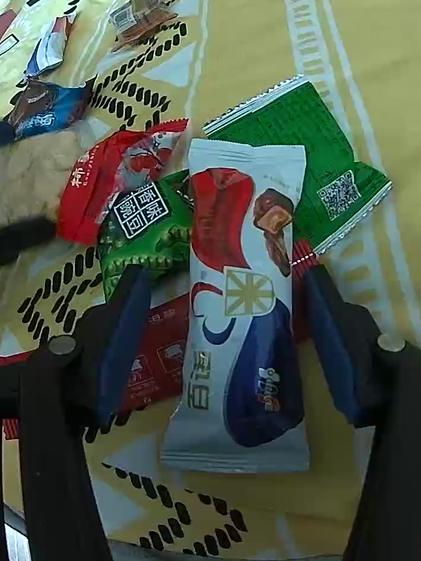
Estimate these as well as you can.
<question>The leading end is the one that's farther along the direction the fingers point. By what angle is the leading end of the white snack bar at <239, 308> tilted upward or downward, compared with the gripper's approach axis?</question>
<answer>Up by 48 degrees.</answer>
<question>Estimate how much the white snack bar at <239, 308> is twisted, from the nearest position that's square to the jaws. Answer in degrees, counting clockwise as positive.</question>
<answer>2</answer>
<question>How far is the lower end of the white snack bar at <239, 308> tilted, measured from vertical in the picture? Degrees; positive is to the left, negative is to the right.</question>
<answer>1</answer>
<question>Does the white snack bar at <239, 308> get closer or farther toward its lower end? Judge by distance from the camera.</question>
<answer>Closer.</answer>
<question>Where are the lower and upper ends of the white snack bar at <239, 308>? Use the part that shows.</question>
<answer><234, 472> and <242, 140></answer>
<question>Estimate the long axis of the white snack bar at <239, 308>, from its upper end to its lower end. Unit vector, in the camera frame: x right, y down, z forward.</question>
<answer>[-0.05, 0.98, -0.21]</answer>
